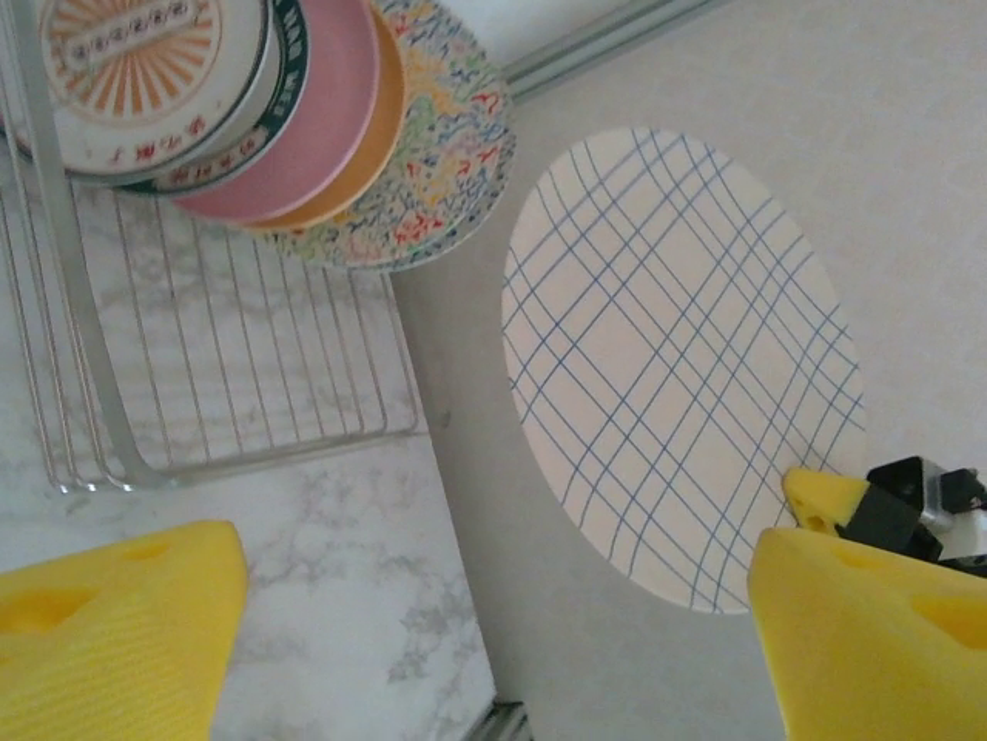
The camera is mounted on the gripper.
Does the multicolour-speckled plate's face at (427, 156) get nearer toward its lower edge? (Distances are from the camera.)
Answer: yes
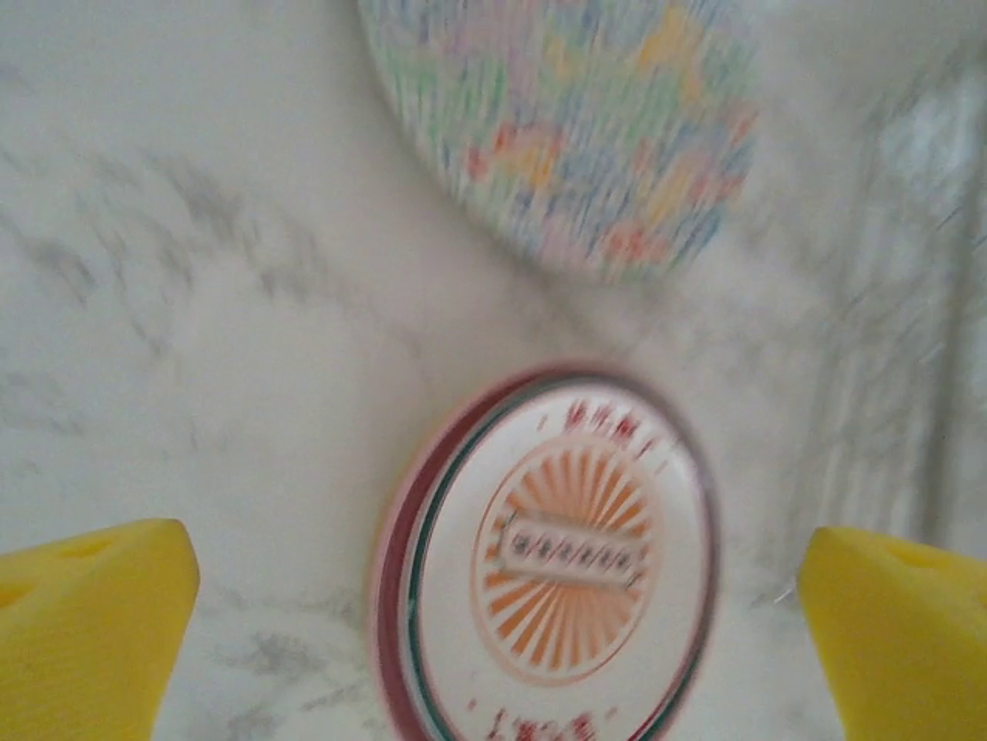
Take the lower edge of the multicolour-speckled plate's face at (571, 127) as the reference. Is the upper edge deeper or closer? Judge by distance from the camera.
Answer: deeper
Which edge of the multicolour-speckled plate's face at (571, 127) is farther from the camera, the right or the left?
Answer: right
